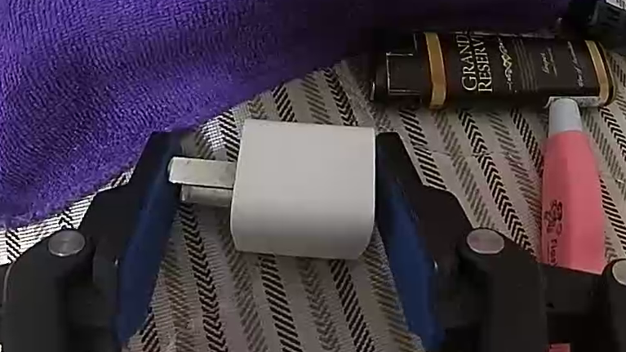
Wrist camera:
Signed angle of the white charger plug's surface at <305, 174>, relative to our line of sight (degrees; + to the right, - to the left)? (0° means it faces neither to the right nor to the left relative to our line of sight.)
3
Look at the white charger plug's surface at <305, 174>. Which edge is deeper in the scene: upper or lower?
the upper edge
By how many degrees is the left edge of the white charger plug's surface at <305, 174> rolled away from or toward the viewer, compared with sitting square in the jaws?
1° away from the viewer
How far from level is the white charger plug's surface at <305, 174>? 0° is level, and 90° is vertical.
3°
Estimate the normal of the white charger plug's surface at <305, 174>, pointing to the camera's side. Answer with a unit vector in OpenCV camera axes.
[0.06, -0.28, -0.96]
